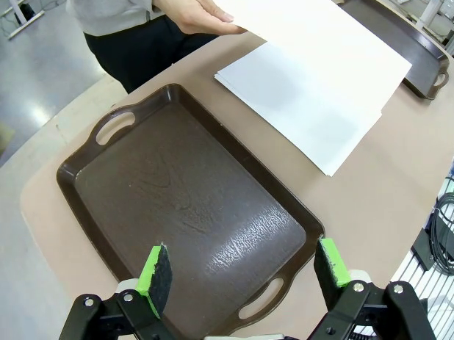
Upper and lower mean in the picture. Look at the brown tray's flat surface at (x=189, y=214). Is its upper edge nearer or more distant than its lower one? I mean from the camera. More distant.
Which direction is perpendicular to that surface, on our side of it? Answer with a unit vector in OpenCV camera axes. (0.02, -0.36, -0.93)
